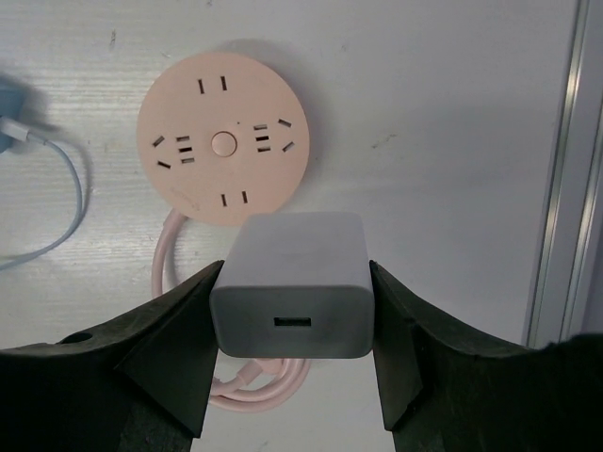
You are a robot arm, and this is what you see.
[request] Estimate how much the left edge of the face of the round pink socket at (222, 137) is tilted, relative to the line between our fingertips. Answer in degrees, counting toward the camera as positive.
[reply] 3
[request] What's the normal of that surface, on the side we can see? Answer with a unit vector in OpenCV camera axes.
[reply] (0.02, 0.29, -0.96)
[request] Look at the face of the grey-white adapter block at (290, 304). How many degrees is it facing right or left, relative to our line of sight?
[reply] 7 deg left.
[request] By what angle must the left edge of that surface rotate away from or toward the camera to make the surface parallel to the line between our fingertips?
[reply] Turn it 2 deg toward the camera.
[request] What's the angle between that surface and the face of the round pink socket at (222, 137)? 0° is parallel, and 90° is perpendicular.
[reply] 9 deg.
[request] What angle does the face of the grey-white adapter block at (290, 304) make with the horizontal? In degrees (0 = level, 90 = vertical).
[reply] 10 deg.
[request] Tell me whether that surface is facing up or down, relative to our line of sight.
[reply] Down.
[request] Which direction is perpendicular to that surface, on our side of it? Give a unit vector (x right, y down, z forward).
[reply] (-0.07, 0.41, -0.91)
